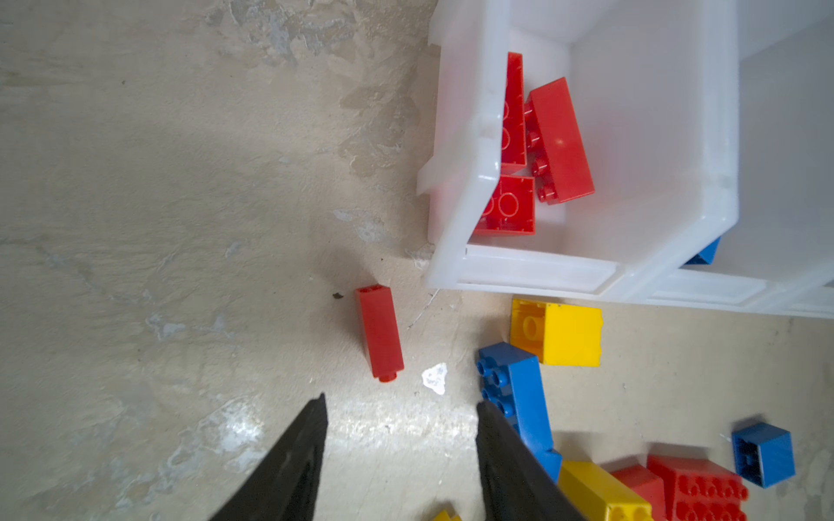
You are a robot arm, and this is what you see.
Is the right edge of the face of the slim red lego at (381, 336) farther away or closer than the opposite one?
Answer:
farther away
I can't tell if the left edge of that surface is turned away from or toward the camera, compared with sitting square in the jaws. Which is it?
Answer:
toward
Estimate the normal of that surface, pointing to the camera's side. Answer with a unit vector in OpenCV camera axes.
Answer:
(0.27, -0.03, -0.96)
